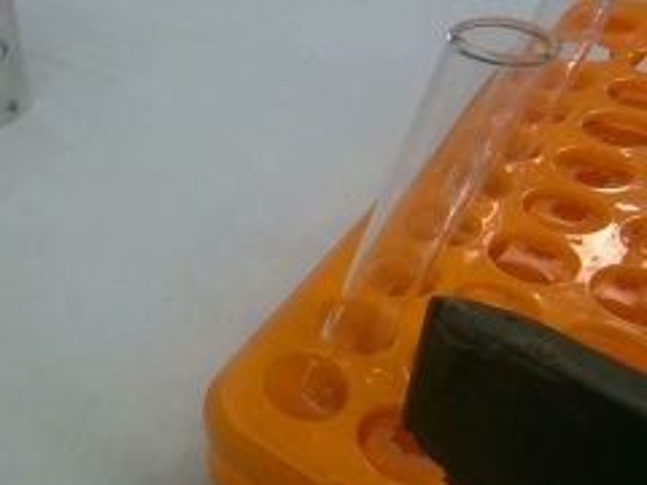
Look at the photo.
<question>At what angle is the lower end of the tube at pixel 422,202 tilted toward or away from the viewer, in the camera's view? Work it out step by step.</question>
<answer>Ends: lower 346,350; upper 516,19
Axis, upper to lower (right, down, forward): x=-0.24, y=0.72, z=0.65
Result: 37 degrees away from the viewer</answer>
